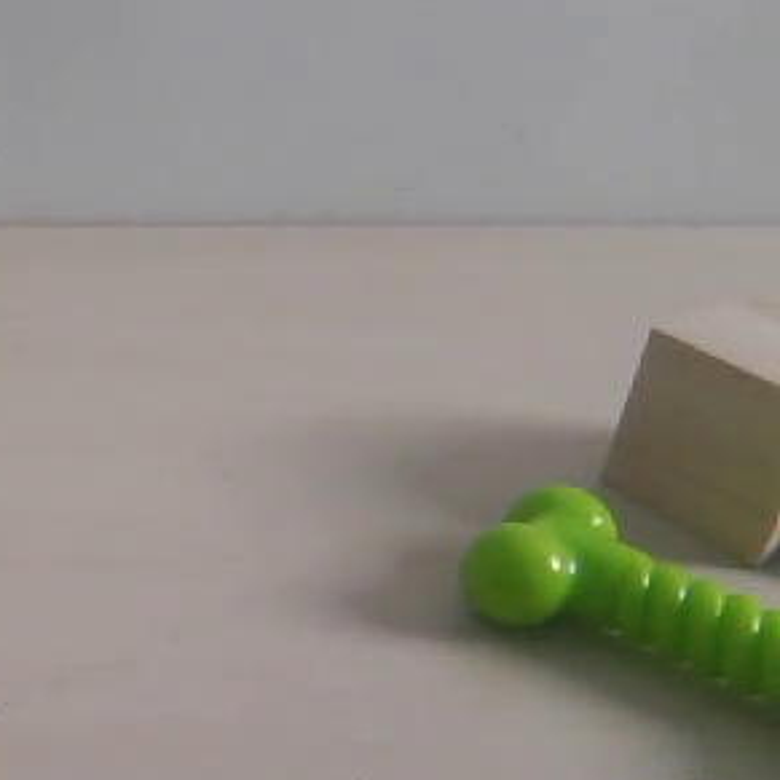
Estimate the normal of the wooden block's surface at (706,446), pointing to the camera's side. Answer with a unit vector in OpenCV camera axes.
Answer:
x=-0.72, y=0.22, z=-0.66
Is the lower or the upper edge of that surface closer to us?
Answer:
Upper
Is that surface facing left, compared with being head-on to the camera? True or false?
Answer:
True
